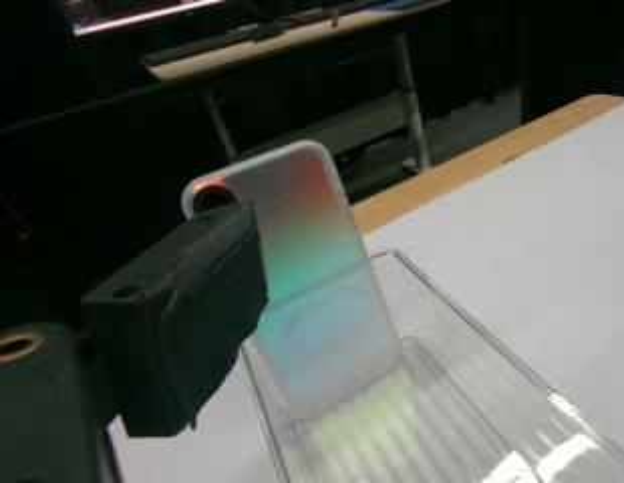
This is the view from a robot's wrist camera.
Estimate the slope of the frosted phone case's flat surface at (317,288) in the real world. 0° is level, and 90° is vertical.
79 degrees

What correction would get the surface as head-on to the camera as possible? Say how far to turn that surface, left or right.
Turn it 16 degrees left

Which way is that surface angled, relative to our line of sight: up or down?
Down

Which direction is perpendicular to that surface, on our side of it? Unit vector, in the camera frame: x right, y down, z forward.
[0.24, 0.25, -0.94]

